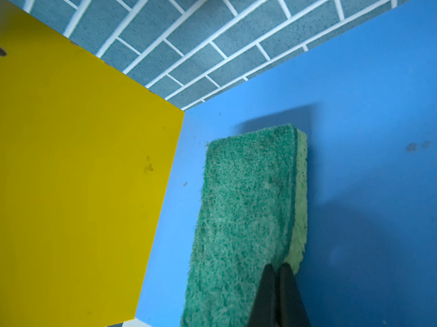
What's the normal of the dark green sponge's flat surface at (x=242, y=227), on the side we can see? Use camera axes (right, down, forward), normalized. [-0.73, -0.34, -0.59]
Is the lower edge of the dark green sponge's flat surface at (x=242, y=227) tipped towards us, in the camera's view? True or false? True
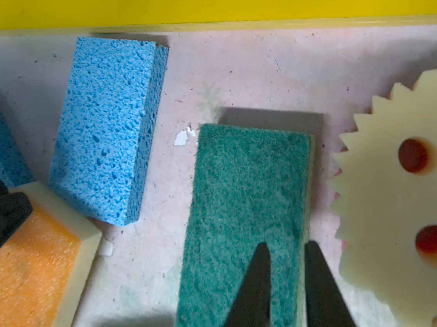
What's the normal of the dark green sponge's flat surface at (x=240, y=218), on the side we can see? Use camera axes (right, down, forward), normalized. [-0.48, 0.04, -0.88]
